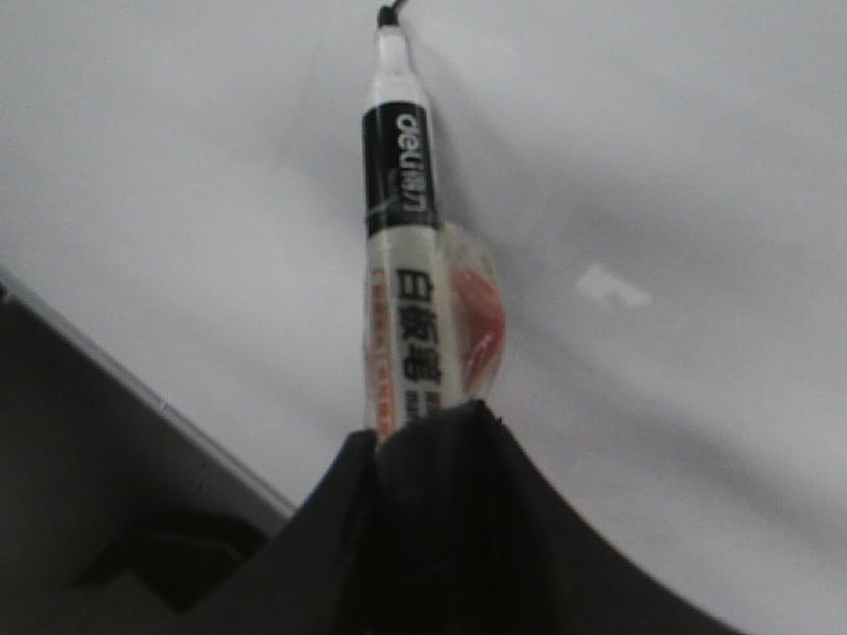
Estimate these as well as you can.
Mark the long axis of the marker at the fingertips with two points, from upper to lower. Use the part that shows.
(383,7) and (421,435)
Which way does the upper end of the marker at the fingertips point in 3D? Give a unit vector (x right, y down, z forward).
x=-0.09, y=-0.89, z=0.45
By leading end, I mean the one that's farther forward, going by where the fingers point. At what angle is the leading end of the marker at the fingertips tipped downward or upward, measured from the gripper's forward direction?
Up by 41 degrees
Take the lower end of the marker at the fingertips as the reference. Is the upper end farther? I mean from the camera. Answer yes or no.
Yes
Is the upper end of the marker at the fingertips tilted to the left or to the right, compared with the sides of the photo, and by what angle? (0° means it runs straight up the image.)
Left by 5 degrees
